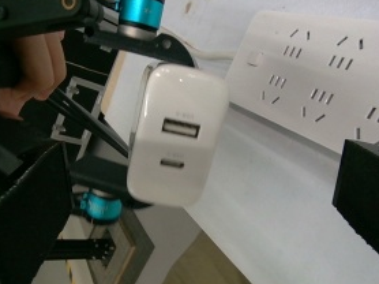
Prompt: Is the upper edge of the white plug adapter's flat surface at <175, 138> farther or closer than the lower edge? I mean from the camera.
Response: Closer.

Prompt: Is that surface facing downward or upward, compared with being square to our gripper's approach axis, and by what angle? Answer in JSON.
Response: {"direction": "none", "degrees": 0}

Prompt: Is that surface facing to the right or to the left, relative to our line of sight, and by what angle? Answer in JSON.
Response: {"direction": "right", "degrees": 3}

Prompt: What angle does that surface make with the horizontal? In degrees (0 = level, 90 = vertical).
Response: 61 deg.

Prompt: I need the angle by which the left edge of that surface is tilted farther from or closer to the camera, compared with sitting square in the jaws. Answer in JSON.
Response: {"direction": "closer", "degrees": 2}

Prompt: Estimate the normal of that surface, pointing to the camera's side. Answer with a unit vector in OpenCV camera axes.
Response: x=0.10, y=0.28, z=-0.96

